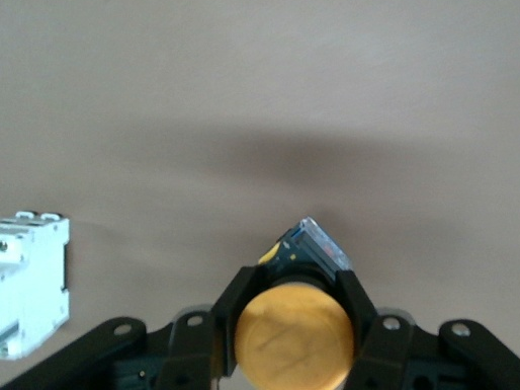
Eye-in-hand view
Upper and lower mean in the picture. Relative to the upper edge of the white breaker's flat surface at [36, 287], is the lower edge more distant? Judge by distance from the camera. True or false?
True

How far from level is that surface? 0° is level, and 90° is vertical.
89 degrees

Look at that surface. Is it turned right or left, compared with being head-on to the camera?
Right

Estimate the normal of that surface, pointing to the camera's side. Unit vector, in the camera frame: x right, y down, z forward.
[0.98, 0.11, -0.16]

